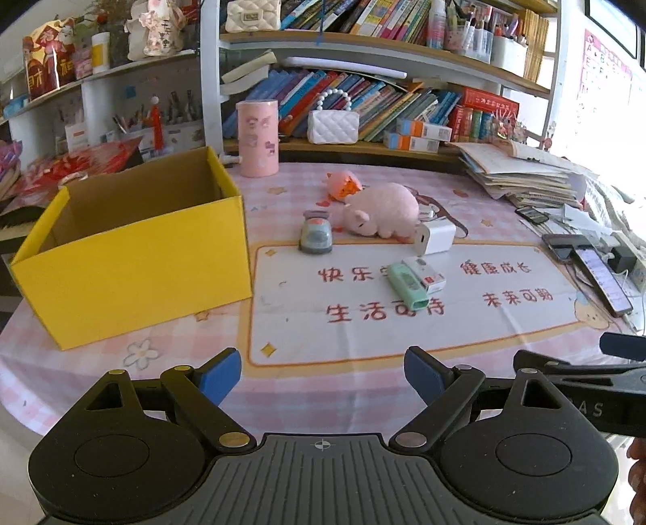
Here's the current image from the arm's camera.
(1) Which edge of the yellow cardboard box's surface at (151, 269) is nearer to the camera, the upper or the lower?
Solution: the upper edge
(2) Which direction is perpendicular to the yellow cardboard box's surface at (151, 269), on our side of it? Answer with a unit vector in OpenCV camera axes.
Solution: x=0.46, y=0.55, z=-0.69
